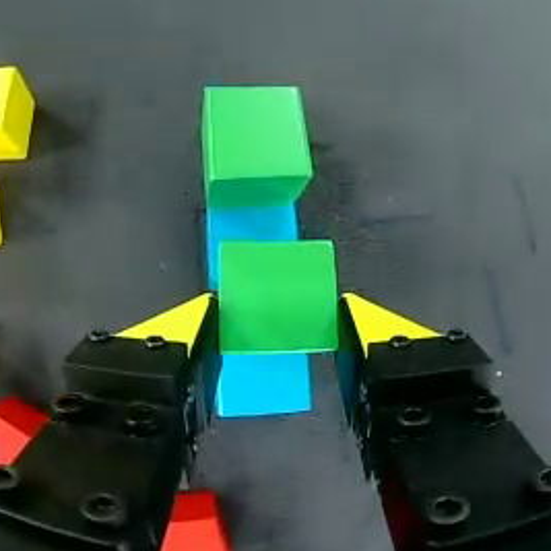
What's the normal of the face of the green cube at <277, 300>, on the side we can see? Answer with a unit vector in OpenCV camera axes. x=0.08, y=-0.14, z=-0.99
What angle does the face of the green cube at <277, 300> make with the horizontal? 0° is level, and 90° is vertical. 4°
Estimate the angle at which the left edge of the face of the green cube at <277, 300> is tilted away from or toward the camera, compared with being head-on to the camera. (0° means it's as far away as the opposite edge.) toward by 5°
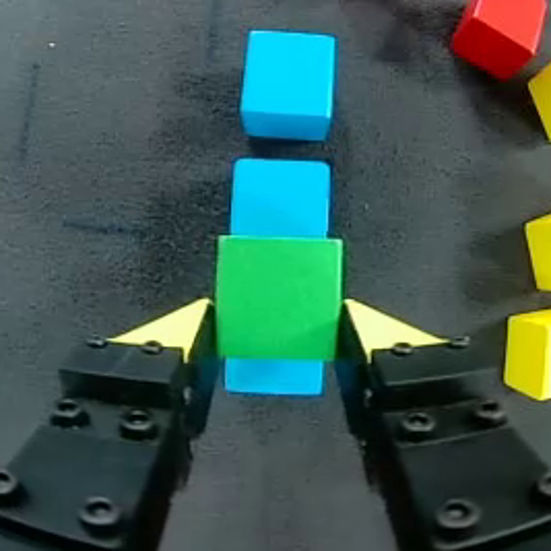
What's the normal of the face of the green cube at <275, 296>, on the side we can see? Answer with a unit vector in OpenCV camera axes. x=-0.01, y=0.10, z=-0.99
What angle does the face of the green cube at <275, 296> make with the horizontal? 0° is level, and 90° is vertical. 3°
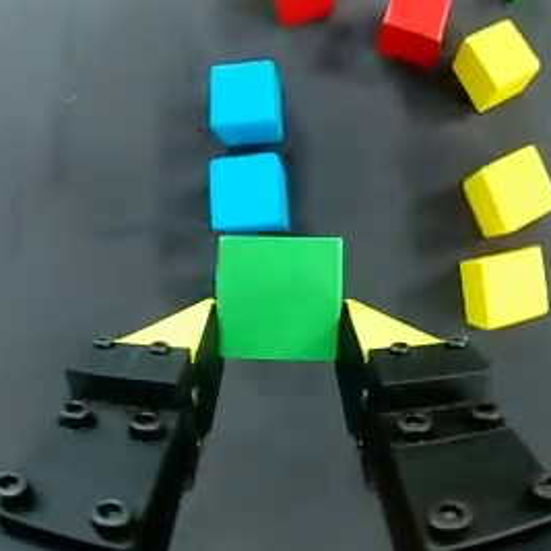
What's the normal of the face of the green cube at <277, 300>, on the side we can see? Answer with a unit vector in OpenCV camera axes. x=-0.02, y=-0.02, z=-1.00
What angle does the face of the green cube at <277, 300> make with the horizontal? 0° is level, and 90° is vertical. 6°
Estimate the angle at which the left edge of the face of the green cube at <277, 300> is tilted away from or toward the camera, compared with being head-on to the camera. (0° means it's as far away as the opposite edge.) away by 1°
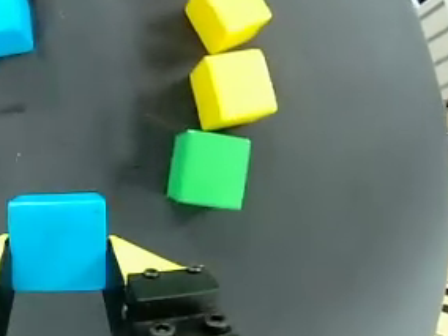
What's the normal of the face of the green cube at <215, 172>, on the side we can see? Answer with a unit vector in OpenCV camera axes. x=0.34, y=-0.04, z=-0.94
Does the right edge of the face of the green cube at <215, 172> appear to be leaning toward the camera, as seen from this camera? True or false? false
